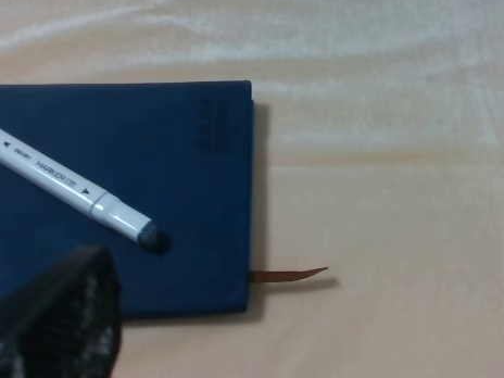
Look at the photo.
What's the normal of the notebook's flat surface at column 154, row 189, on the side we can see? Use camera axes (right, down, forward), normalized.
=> [-0.06, -0.51, -0.86]
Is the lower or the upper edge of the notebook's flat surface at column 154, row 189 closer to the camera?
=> The lower edge.
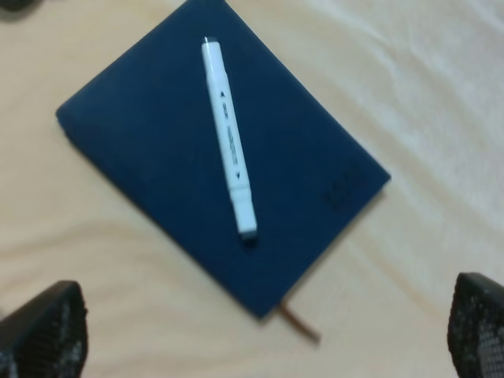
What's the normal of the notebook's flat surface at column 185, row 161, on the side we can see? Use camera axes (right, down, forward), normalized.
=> [0.19, -0.11, -0.98]
